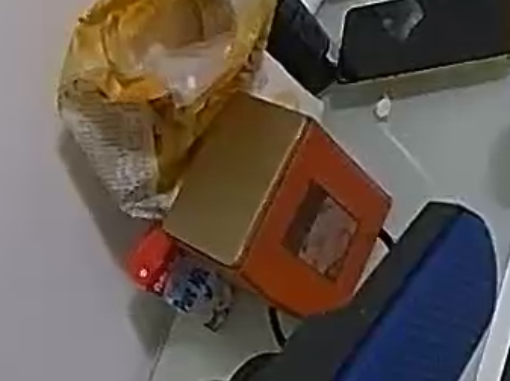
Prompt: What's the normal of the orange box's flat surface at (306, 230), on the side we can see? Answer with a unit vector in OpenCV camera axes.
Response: (0.67, 0.25, -0.70)

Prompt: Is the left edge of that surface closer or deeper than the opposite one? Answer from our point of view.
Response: closer

